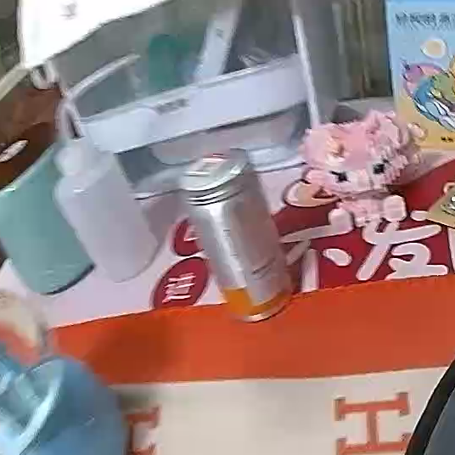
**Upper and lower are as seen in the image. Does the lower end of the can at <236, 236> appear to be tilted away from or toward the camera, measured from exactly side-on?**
away from the camera

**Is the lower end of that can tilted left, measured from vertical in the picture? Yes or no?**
no

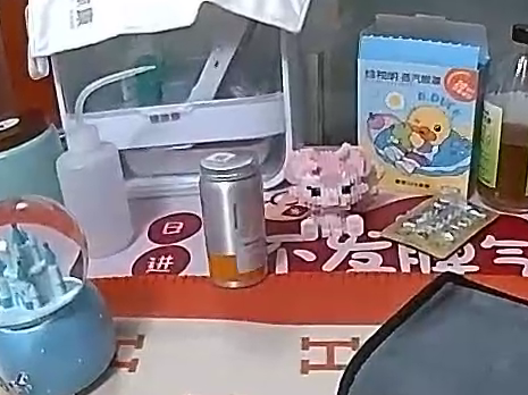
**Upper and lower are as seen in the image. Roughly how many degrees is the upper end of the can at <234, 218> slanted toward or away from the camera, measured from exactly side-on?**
toward the camera by 21 degrees

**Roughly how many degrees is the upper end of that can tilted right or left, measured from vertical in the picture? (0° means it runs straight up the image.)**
left by 6 degrees

